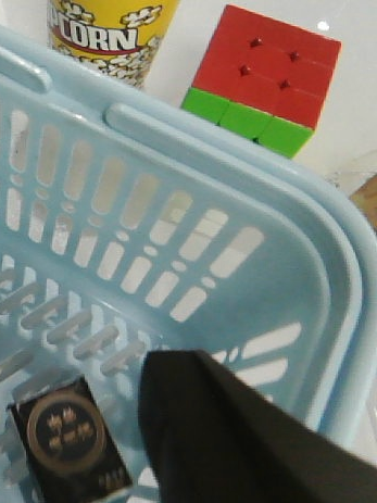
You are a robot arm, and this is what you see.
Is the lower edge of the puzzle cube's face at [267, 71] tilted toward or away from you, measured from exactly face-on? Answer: Toward
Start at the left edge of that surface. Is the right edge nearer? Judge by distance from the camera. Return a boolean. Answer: False
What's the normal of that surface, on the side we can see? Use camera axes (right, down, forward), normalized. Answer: (0.28, -0.38, -0.88)
